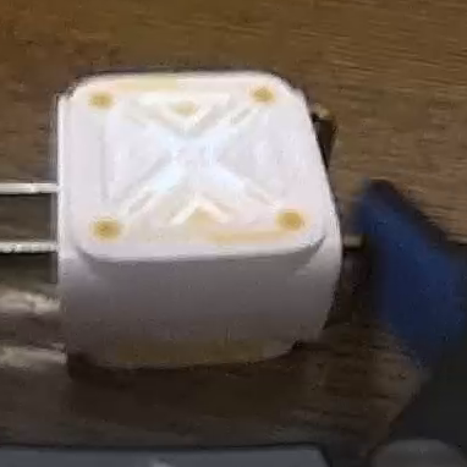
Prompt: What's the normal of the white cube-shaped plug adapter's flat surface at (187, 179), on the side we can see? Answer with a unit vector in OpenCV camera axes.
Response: [0.09, -0.59, -0.80]

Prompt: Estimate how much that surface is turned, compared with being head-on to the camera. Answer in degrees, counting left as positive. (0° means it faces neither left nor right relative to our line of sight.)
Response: -4

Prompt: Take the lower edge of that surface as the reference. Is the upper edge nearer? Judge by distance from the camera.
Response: no

